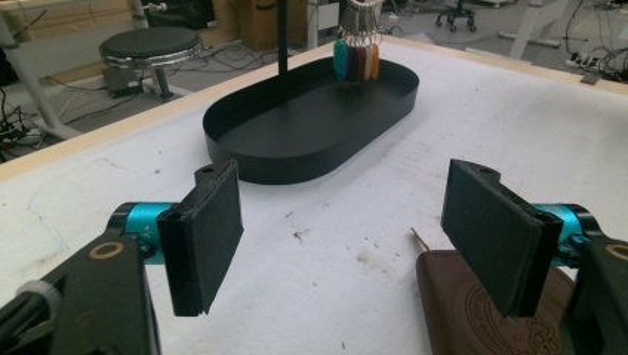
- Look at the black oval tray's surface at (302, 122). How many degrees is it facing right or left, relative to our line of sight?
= 0 degrees
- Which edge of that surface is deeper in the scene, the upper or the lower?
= Upper
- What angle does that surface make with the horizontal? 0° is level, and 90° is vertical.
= 1 degree
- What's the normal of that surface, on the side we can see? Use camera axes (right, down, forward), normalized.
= x=0.02, y=-0.77, z=-0.64
